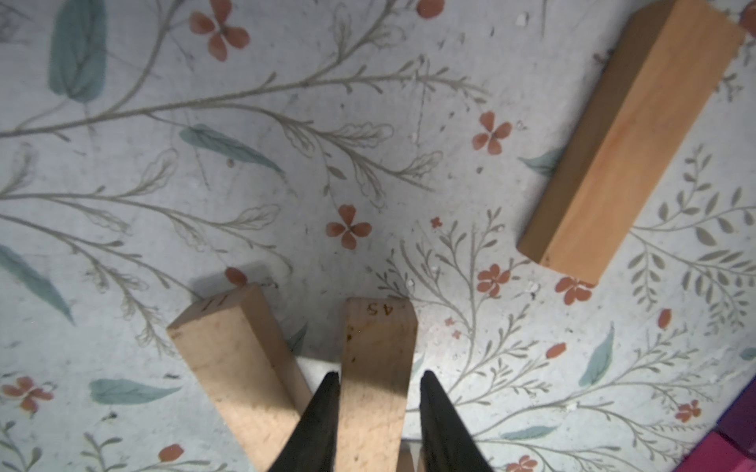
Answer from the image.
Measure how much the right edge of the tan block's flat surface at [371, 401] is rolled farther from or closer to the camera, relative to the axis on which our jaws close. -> farther by 1 degree
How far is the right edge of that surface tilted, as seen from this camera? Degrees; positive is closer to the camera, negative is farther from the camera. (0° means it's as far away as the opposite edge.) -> 0
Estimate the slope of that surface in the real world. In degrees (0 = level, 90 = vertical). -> 4 degrees
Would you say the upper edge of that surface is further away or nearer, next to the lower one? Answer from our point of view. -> nearer
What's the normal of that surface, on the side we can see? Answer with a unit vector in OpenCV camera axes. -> (0.01, 0.31, -0.95)
